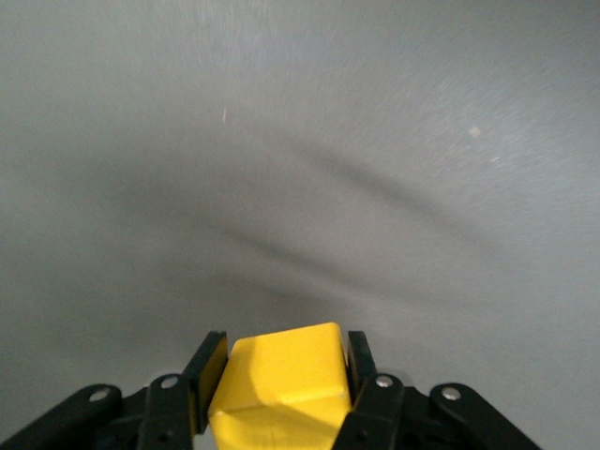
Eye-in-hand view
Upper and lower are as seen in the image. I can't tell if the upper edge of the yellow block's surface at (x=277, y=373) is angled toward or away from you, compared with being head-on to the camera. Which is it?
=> away
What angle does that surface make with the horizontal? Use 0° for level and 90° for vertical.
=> 81°
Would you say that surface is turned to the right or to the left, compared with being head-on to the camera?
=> left
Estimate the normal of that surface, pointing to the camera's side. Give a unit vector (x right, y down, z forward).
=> (-0.20, -0.93, -0.30)
